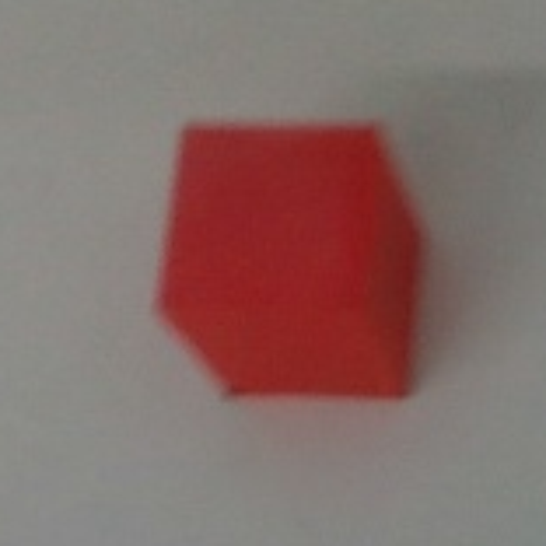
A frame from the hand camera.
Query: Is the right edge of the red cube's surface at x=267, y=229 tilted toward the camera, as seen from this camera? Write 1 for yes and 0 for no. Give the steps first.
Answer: Normal (right, down, forward): (-0.26, -0.25, -0.93)
Result: 1
